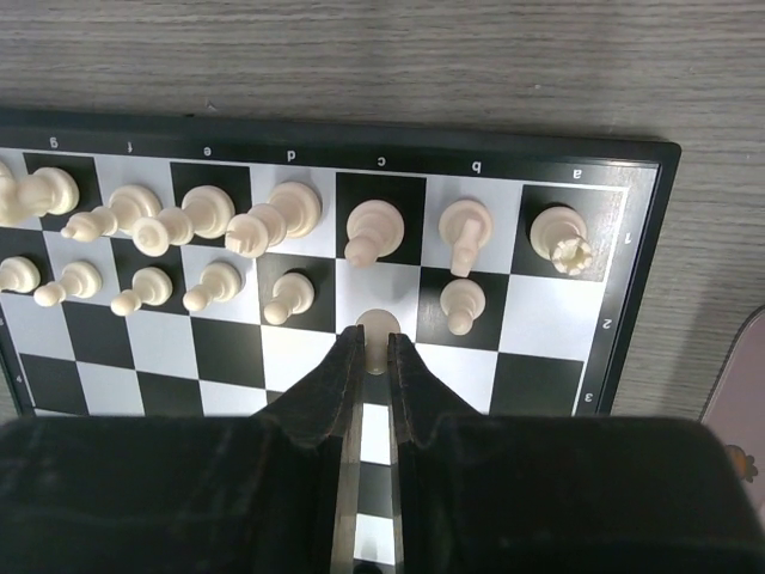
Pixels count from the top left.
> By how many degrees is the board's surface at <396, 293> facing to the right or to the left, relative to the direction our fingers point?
left by 11°
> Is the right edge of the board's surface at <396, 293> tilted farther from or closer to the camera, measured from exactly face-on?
closer
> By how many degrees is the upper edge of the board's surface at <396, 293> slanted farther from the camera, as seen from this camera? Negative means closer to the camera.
-23
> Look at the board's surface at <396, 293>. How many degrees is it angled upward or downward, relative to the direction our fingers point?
up by 27°
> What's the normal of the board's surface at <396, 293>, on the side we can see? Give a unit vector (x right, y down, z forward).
[-0.18, 0.38, -0.91]
